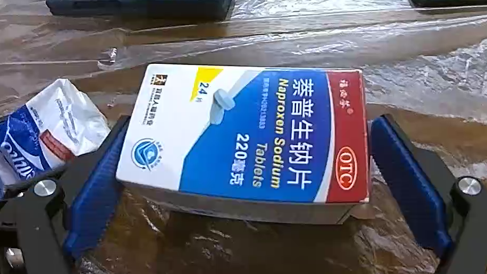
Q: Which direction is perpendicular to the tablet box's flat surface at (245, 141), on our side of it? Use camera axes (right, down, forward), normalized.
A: (-0.12, -0.36, -0.93)
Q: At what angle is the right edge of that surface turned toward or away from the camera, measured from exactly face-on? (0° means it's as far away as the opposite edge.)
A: 7° toward the camera
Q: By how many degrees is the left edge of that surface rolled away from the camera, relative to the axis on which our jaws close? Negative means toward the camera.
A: 5
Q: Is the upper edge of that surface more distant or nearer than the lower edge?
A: more distant
